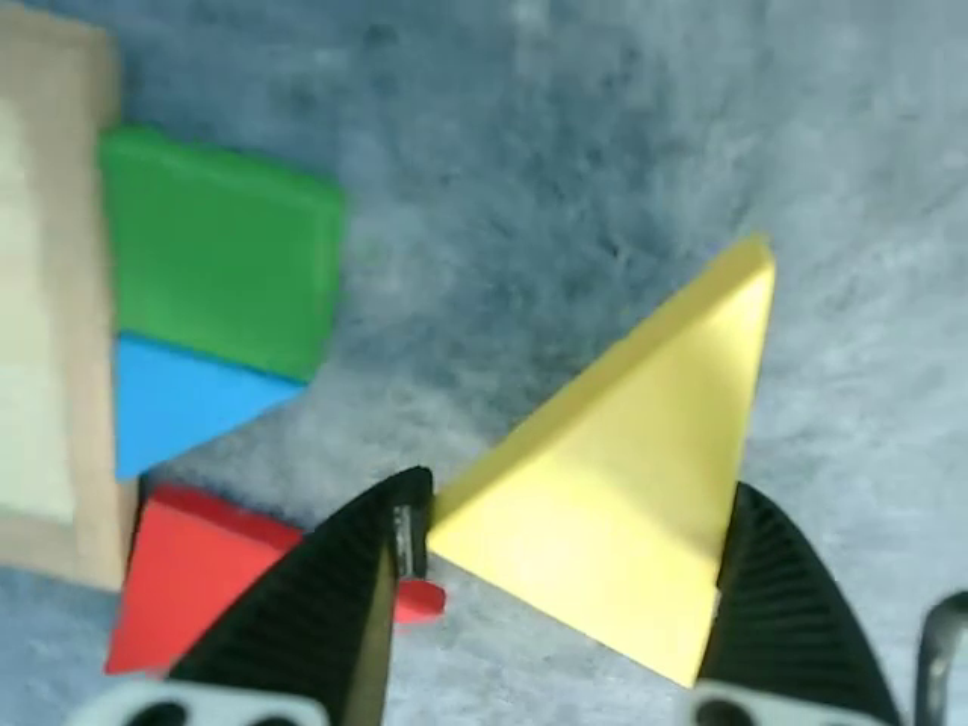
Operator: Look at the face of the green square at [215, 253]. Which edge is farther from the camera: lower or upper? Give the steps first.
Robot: Normal (right, down, forward): (-0.11, 0.56, -0.82)
Result: The lower edge.
